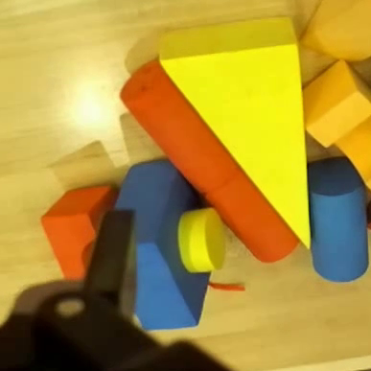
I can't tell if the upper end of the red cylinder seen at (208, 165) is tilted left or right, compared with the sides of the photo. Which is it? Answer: Left
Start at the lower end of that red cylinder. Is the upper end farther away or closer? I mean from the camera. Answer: Closer
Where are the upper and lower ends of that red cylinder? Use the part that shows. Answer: (132, 74) and (285, 257)
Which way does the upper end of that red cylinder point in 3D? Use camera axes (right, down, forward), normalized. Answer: (-0.59, -0.67, -0.45)
